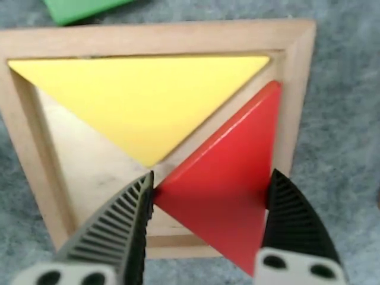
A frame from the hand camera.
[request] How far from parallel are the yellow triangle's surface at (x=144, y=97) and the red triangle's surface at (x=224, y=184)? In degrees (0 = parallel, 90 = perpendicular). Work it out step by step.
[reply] Normal (right, down, forward): (0.05, 0.47, -0.88)
Other normal: (0.05, 0.40, -0.91)
Result: 4°
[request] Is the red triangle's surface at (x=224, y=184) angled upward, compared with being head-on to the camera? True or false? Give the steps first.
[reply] Normal (right, down, forward): (0.05, 0.40, -0.91)
Result: false
